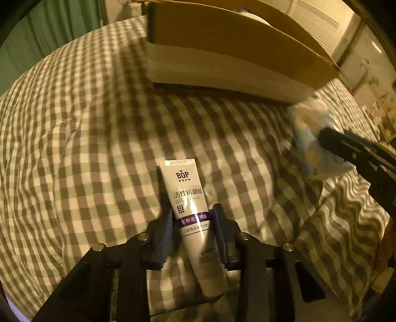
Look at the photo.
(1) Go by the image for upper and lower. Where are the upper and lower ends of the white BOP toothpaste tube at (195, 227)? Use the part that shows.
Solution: (176, 157) and (216, 295)
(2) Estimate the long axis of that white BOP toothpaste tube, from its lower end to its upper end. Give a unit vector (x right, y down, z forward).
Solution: [-0.28, -0.90, 0.32]
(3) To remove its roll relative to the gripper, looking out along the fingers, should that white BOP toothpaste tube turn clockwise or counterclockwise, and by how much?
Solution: Turn it 18° CW.
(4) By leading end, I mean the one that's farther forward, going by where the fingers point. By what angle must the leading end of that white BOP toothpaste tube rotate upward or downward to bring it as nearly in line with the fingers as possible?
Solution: Turn it 57° down.
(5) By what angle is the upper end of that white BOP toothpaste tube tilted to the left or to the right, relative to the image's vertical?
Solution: 16° left.
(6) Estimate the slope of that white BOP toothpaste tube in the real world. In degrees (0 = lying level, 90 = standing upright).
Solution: 0°.
